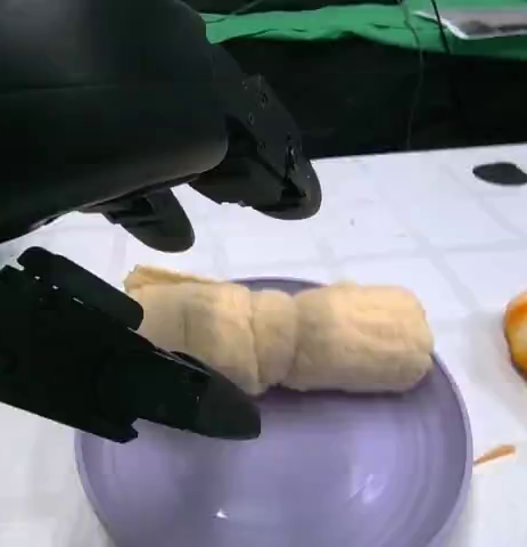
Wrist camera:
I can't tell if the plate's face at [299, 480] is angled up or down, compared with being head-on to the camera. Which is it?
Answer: Up.
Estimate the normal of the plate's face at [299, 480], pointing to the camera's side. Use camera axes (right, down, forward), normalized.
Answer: x=-0.01, y=-0.80, z=-0.60
